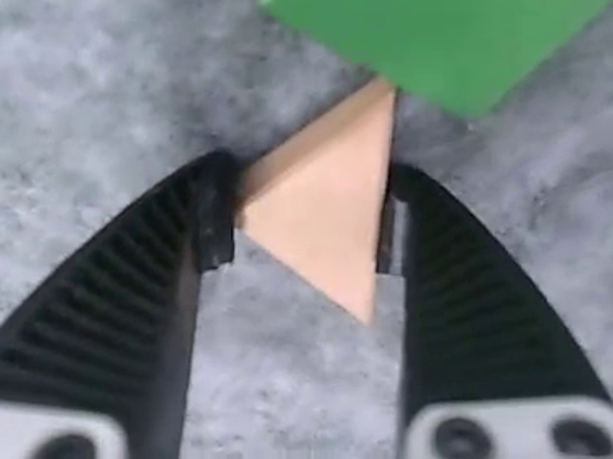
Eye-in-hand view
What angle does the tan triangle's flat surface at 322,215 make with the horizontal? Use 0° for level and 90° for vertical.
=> 8°
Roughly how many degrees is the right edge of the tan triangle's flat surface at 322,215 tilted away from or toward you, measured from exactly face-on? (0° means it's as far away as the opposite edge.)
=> 5° toward me
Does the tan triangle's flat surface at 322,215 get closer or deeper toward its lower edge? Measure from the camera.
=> Deeper
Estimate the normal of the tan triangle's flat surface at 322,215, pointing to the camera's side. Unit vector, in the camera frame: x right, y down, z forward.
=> x=-0.08, y=0.64, z=-0.76
